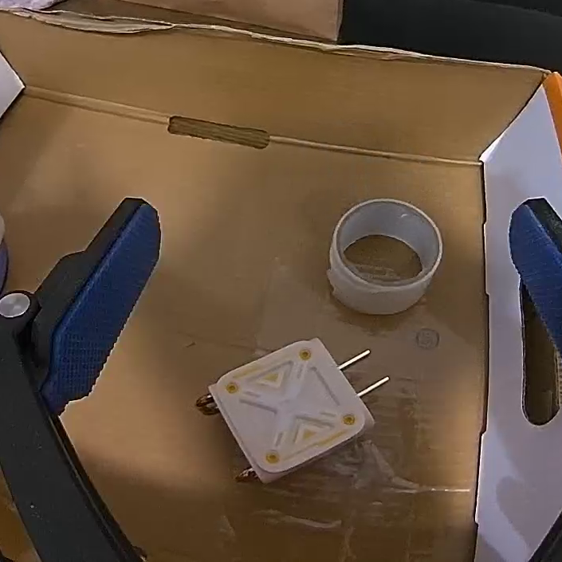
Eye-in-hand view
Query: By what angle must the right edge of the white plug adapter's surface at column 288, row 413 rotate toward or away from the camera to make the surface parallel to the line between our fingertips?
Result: Turn it toward the camera by 4 deg.
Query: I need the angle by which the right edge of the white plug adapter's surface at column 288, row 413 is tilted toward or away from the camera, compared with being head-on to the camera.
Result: Toward the camera by 1 deg.
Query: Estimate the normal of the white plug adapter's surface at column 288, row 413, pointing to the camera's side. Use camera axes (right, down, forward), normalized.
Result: [-0.02, -0.40, -0.92]
